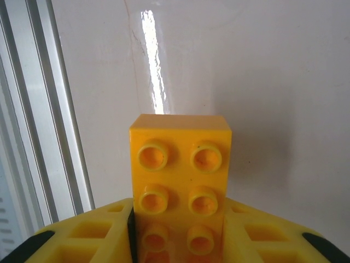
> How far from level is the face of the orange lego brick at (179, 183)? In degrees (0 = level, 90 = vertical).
17°
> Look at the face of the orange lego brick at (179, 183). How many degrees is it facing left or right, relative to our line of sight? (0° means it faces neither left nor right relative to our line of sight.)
0°
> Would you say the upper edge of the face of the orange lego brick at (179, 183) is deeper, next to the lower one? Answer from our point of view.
no
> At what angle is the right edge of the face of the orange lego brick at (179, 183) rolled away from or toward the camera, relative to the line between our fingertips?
1° toward
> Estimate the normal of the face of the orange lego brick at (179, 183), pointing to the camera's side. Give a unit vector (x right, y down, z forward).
x=-0.03, y=0.23, z=-0.97
